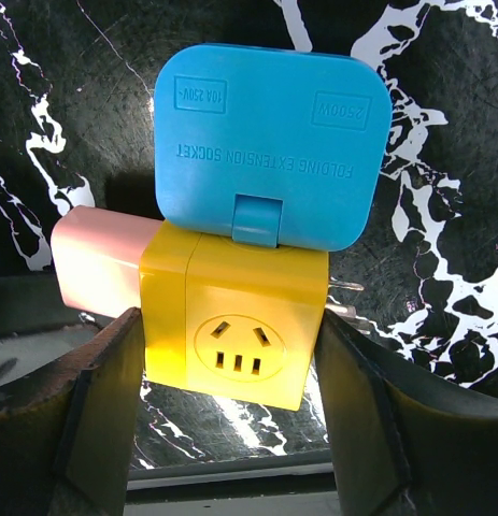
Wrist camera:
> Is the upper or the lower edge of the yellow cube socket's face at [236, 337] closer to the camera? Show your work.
Normal (right, down, forward): [-0.15, 0.53, -0.84]
Result: the upper edge
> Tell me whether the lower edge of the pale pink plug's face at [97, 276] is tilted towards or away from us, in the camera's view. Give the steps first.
Normal (right, down, forward): [-0.21, 0.49, -0.85]
Result: away from us
